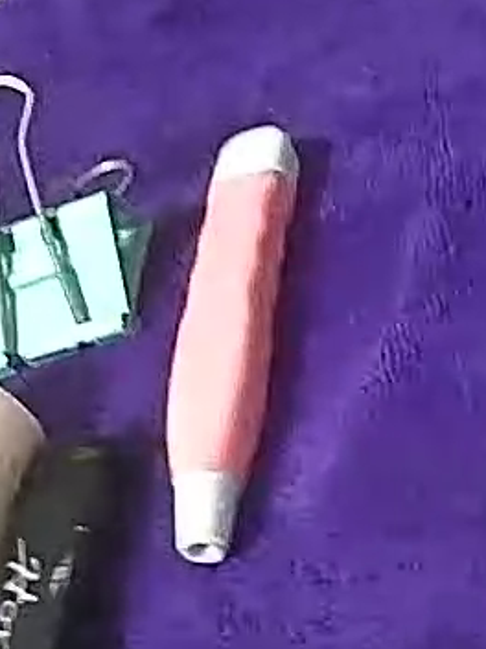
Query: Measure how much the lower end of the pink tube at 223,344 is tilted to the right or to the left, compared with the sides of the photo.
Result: 10° left.
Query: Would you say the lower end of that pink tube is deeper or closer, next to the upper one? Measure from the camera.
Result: Closer.
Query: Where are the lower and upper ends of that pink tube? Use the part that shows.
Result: 196,563 and 270,127
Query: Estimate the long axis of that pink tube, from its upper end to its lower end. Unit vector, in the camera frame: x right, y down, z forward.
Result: [-0.13, 0.80, -0.59]
